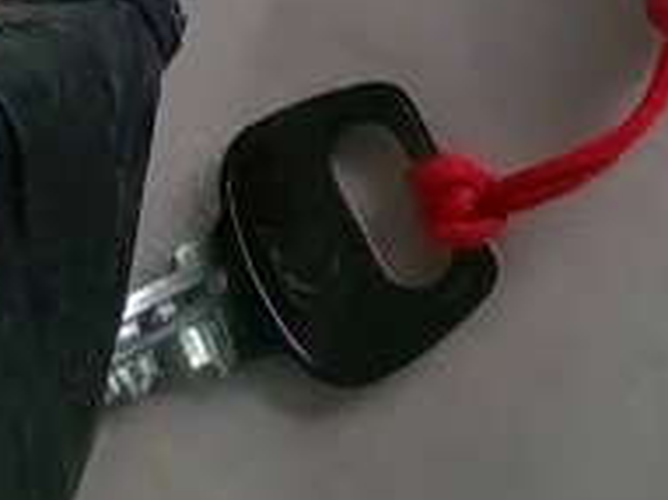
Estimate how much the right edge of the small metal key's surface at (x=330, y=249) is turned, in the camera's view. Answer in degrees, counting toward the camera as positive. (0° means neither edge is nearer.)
6

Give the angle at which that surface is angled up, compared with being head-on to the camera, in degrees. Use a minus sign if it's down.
2

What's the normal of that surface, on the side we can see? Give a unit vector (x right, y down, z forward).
[-0.10, -0.03, -0.99]

